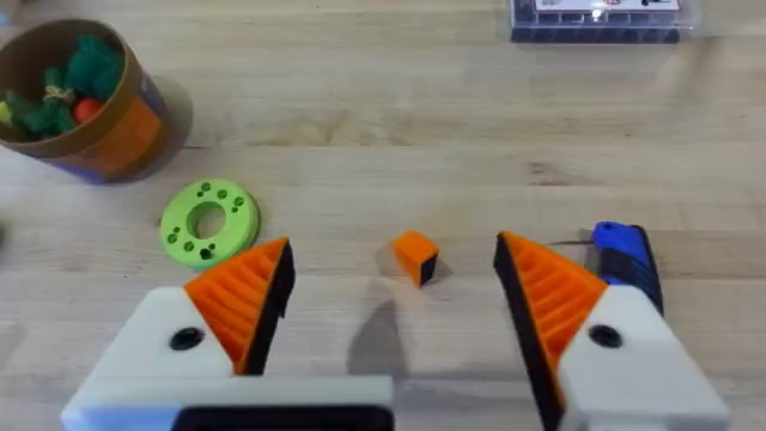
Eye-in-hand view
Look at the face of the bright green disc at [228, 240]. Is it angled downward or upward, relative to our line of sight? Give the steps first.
Normal (right, down, forward): (-0.07, -0.35, -0.94)
Result: Up
